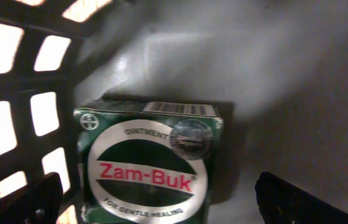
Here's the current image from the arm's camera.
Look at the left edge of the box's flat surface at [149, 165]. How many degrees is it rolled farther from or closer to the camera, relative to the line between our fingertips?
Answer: 10 degrees farther
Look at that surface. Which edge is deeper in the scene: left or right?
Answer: left
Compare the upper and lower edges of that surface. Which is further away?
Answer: lower
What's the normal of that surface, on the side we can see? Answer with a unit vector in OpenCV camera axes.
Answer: x=-0.10, y=0.23, z=-0.97
